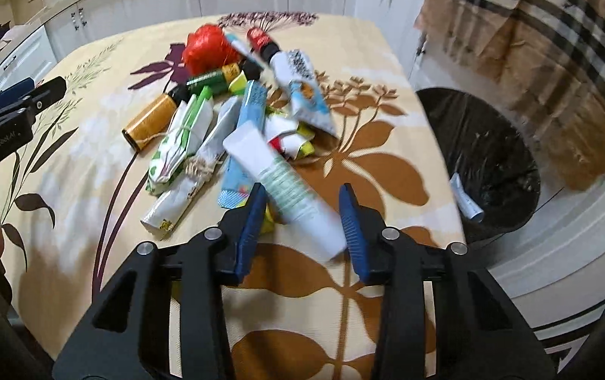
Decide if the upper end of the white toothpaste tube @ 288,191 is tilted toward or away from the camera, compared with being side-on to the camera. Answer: Away.
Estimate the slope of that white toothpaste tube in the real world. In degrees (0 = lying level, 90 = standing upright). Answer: 11°.
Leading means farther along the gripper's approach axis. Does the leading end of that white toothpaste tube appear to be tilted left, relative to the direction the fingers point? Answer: Yes.
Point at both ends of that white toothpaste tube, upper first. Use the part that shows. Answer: 235,130 and 344,248
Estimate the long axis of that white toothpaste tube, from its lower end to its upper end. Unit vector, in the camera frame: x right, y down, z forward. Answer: x=-0.67, y=-0.72, z=0.16
